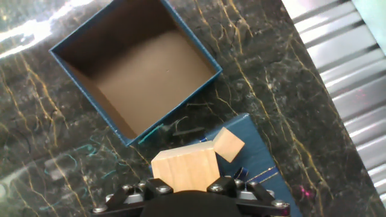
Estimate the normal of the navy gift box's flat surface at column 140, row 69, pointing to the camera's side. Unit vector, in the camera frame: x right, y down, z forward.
[0.01, 0.01, -1.00]
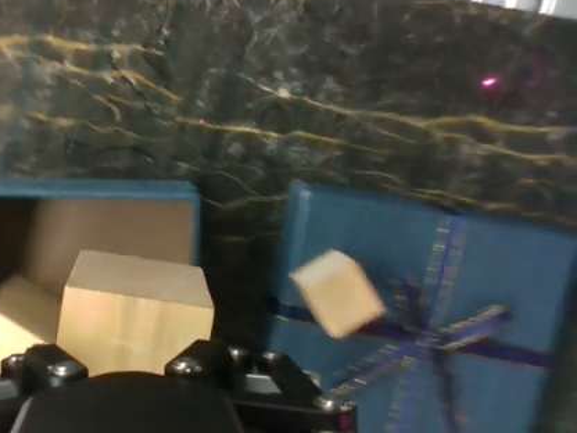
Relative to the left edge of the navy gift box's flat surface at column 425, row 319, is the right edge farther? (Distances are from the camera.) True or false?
True.
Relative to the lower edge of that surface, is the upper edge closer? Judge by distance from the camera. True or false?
True.
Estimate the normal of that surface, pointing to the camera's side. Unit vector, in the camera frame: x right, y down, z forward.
[0.18, 0.16, -0.97]
